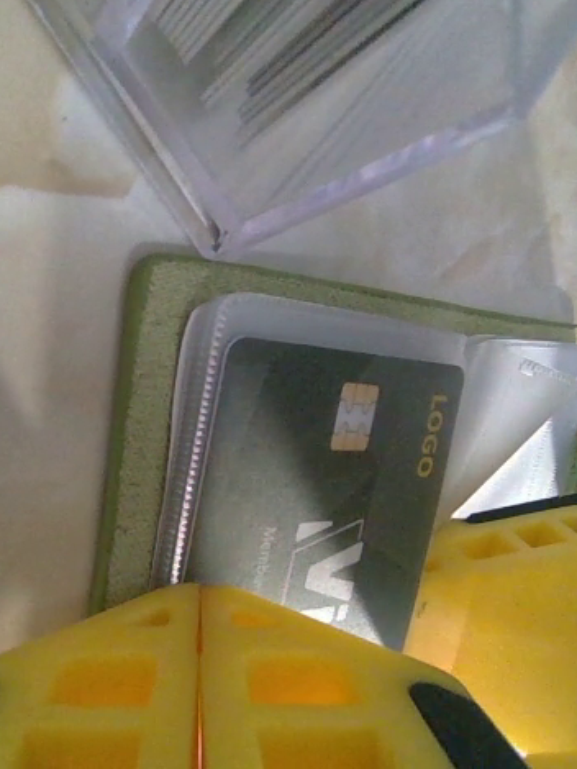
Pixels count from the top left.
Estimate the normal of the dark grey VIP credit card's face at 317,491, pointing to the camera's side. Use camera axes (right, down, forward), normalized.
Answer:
x=0.67, y=0.21, z=-0.71
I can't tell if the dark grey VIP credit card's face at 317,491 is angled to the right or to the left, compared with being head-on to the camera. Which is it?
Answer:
right
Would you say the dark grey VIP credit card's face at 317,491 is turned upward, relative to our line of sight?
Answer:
no
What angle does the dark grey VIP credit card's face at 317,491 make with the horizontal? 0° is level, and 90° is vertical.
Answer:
6 deg
